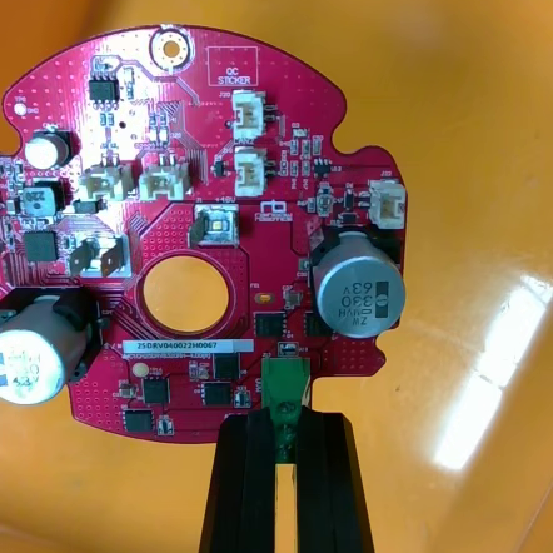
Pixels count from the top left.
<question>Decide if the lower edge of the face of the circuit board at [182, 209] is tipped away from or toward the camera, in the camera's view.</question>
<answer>away</answer>
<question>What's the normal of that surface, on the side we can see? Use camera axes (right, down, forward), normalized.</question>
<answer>x=0.03, y=0.37, z=-0.93</answer>
